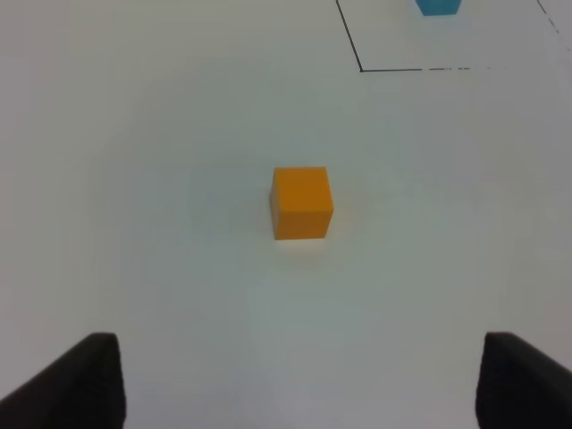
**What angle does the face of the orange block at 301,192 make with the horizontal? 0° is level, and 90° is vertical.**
2 degrees

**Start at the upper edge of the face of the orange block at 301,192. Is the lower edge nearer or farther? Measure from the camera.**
nearer

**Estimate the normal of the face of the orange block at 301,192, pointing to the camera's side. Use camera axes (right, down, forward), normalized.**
(0.08, -0.57, -0.82)

